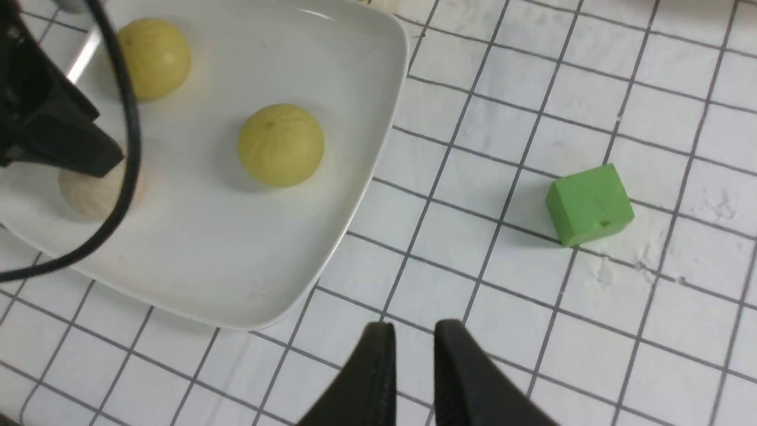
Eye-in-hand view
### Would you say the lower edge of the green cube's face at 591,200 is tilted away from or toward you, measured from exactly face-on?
Toward

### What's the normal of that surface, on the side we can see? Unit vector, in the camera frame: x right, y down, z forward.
[-0.16, -0.27, -0.95]

